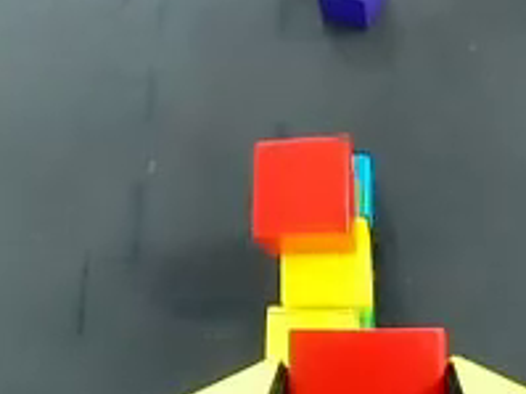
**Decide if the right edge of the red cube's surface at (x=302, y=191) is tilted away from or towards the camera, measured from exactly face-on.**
towards the camera

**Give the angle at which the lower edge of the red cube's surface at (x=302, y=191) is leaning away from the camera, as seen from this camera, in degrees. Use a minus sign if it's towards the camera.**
-16

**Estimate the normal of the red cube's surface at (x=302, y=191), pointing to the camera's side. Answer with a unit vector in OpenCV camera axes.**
x=-0.20, y=-0.27, z=-0.94

